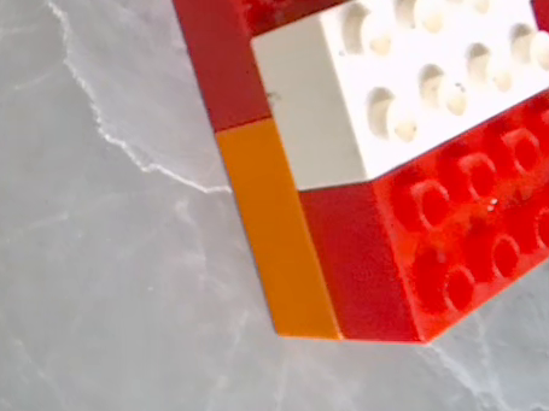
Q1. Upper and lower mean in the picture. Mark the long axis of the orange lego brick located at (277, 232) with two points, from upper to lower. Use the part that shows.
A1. (246, 122) and (309, 346)

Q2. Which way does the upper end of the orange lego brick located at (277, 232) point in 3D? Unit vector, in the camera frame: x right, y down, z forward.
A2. x=-0.27, y=-0.95, z=-0.18

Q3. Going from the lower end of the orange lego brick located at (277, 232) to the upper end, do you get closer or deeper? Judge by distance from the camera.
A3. closer

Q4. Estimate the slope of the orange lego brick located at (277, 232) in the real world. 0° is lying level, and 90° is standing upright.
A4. 2 degrees

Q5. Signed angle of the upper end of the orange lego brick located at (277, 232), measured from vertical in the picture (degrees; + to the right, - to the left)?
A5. -16

